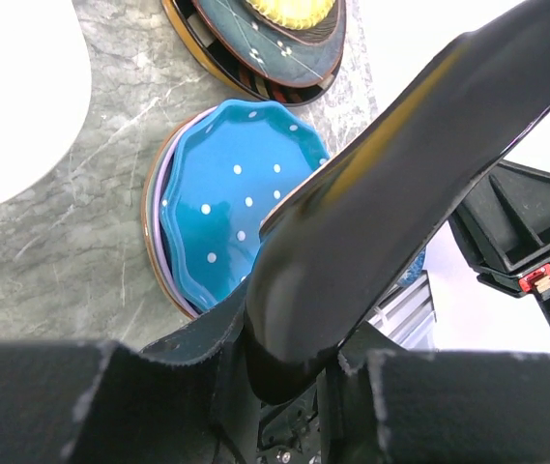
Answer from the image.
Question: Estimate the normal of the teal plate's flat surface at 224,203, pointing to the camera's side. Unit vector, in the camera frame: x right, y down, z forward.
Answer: x=0.68, y=-0.04, z=-0.73

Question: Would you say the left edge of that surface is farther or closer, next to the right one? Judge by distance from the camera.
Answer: closer

